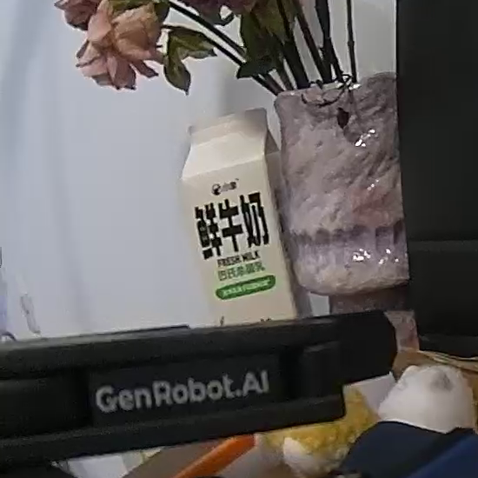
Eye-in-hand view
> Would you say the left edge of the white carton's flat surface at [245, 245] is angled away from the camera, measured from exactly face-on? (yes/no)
Yes
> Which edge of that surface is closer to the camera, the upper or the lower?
Upper
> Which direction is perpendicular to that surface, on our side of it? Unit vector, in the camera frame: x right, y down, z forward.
(-0.25, 0.16, -0.96)
